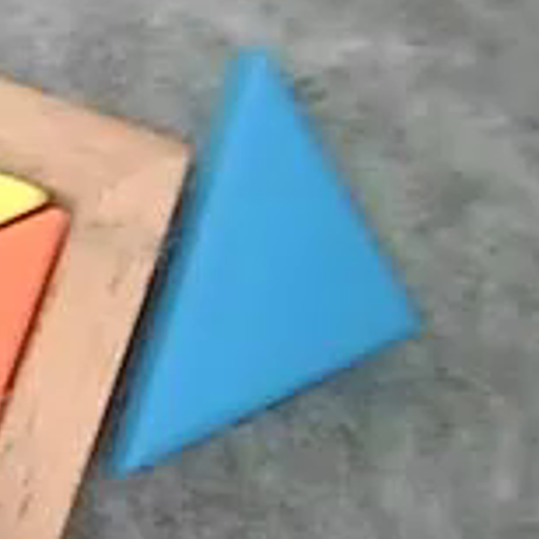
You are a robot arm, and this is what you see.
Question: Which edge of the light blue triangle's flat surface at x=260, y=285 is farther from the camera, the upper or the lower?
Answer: the upper edge

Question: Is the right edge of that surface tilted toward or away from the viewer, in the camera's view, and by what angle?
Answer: away from the viewer by 22°

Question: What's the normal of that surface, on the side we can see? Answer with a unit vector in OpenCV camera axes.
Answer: [0.37, -0.16, -0.92]

